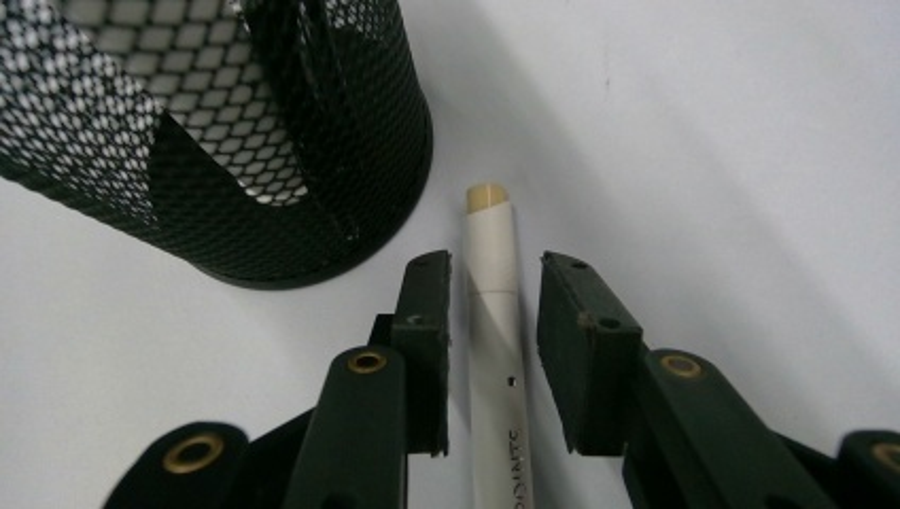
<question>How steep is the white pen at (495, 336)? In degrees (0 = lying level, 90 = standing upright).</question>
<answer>0 degrees</answer>
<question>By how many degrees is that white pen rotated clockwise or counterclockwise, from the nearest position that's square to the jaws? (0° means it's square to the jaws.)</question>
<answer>1 degree counterclockwise</answer>
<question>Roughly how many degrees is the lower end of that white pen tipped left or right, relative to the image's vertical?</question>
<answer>2 degrees right</answer>
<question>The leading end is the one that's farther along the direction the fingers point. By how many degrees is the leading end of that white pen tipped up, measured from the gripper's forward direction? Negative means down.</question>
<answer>55</answer>
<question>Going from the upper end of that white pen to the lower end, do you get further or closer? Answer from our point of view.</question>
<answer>closer</answer>
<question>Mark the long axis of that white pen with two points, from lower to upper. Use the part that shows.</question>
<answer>(502, 508) and (489, 183)</answer>
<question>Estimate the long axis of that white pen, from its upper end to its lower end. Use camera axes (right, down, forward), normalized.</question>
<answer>[0.01, 0.95, -0.30]</answer>
